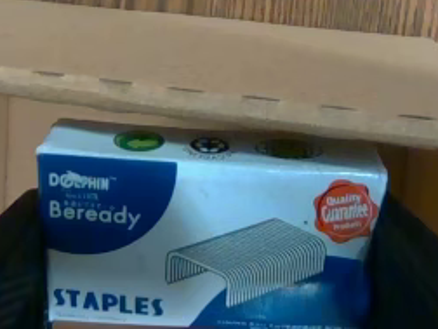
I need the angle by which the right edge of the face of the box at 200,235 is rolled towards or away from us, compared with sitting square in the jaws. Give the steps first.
Normal (right, down, forward): (-0.05, 0.44, -0.90)
Line between the fingertips: (1.00, 0.01, 0.02)
Result: Towards by 4 deg
